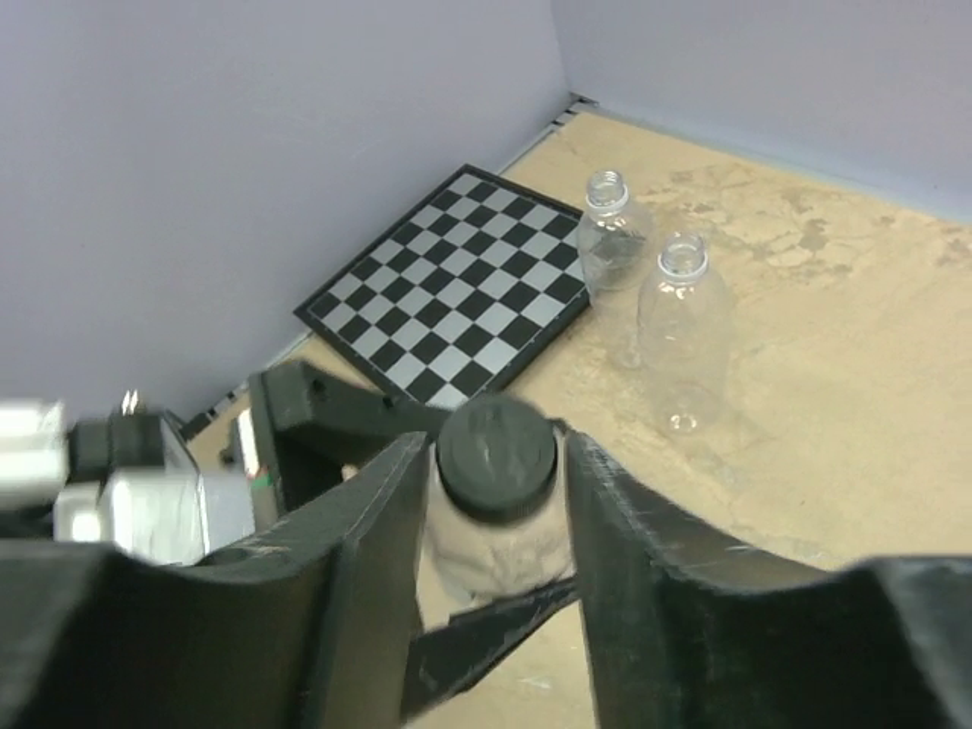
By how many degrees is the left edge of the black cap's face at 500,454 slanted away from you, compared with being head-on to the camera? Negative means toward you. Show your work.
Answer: Normal (right, down, forward): (-0.17, -0.40, -0.90)
Result: 9
